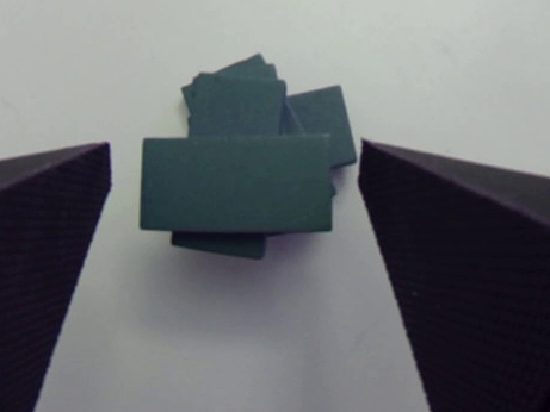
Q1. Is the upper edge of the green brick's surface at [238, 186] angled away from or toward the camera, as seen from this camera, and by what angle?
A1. away from the camera by 4 degrees

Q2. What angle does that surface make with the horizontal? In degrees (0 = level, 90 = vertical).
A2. 8 degrees

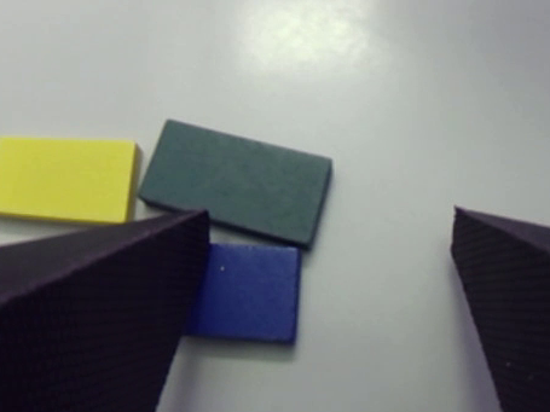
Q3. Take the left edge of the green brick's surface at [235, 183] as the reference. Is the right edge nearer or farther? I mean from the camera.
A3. nearer

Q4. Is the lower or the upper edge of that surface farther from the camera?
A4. the upper edge

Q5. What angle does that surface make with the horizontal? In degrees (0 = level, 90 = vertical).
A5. 0 degrees

